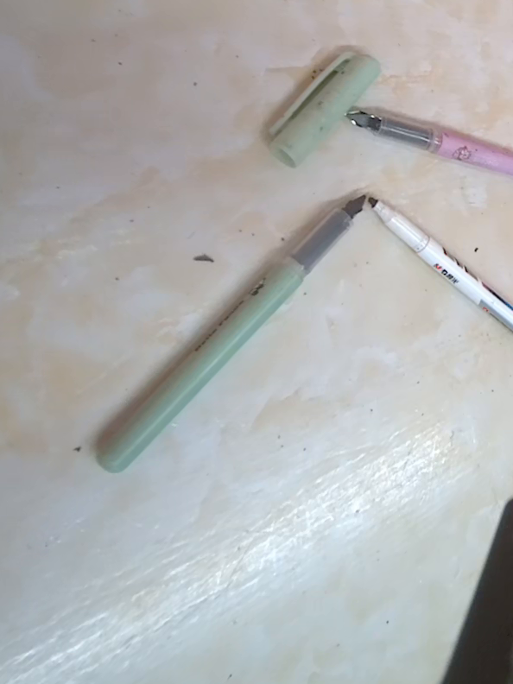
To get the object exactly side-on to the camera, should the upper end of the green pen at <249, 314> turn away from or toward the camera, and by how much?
turn it 6 deg toward the camera
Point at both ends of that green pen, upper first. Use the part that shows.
<364, 194> and <102, 467>
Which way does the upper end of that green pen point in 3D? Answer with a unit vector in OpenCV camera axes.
[0.66, -0.74, 0.07]
